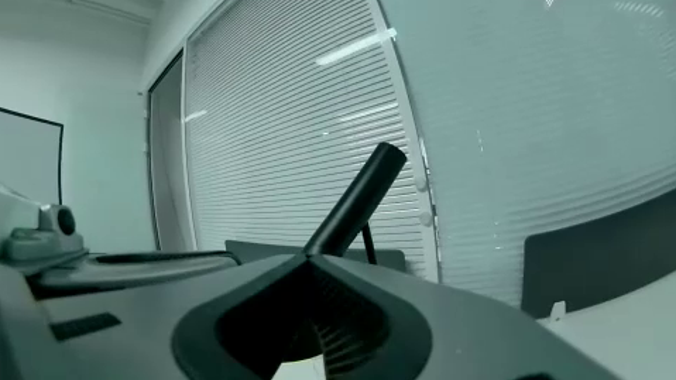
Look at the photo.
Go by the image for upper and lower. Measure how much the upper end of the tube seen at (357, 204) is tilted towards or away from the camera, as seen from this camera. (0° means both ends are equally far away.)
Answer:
away by 5 deg
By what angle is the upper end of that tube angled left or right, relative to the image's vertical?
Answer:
right by 35 deg
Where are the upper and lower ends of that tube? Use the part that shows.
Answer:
(395, 146) and (315, 261)
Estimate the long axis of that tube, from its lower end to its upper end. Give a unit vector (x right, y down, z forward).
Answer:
(0.58, -0.81, 0.09)
